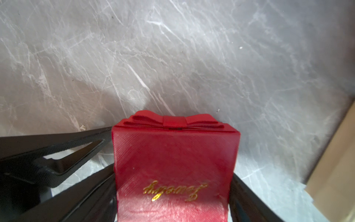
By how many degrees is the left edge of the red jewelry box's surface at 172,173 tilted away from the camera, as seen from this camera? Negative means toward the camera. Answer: -1
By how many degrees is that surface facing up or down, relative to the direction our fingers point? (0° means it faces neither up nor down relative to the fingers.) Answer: 18° up
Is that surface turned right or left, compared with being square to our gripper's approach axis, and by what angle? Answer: 2° right
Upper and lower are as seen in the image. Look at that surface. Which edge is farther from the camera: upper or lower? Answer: the lower edge
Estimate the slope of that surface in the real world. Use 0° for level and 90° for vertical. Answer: 12°
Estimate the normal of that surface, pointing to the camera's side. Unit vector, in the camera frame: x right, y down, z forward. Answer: [0.06, 0.16, -0.99]
